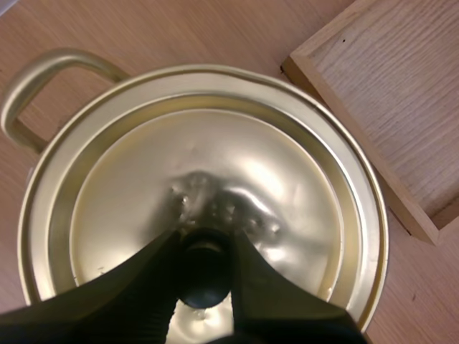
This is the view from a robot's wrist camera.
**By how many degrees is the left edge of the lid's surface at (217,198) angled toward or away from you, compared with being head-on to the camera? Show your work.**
Normal (right, down, forward): x=0.00, y=0.08, z=-1.00
Result: away by 3 deg

